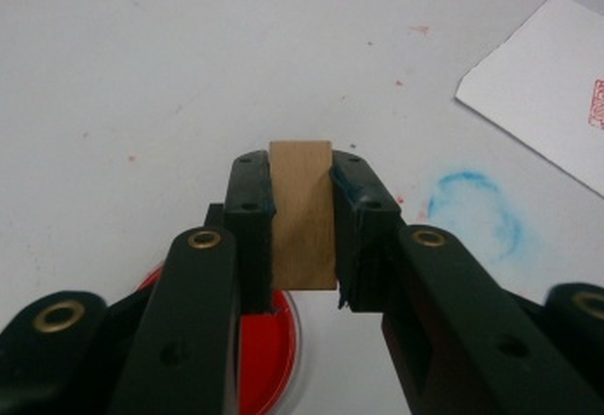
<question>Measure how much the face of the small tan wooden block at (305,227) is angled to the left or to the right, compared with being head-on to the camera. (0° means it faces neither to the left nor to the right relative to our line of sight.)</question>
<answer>5° right</answer>
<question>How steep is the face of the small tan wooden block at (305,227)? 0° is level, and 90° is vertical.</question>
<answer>21°</answer>
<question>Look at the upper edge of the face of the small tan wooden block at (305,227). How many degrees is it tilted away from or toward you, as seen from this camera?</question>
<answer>5° toward</answer>
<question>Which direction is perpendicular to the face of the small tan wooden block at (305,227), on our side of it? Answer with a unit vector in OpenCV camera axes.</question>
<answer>(0.08, 0.03, -1.00)</answer>
